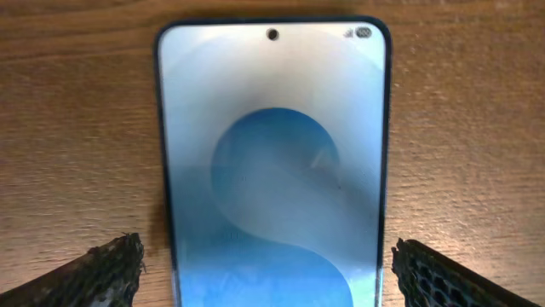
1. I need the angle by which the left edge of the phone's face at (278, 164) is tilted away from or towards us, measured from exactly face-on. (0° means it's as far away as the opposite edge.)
towards by 2°
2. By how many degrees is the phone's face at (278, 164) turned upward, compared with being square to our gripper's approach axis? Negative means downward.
17
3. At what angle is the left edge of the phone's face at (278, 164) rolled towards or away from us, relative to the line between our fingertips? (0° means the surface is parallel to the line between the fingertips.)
towards by 1°
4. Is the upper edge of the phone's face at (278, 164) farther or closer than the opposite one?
closer
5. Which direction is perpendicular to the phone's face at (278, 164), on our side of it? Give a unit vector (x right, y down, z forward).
(0.02, 0.15, -0.99)
